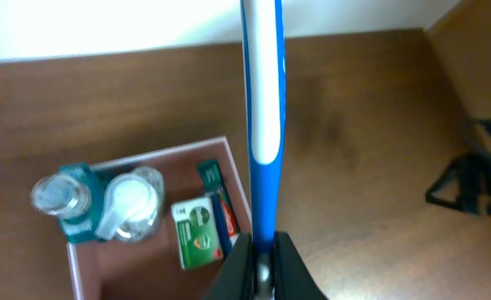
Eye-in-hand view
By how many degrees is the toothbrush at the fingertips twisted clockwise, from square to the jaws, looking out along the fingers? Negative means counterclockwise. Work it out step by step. Ends: upper (267, 0); lower (263, 253)
Axis, lower to upper (right, down, forward): x=-0.02, y=-0.91, z=-0.42
Fingers: x=0.08, y=-0.44, z=0.90
Result: 0
